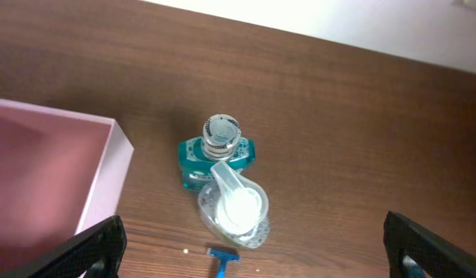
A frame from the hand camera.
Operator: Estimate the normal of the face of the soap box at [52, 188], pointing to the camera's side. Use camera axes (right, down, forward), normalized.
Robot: x=0.14, y=-0.36, z=-0.92
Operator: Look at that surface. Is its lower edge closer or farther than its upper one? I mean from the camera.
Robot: Closer.
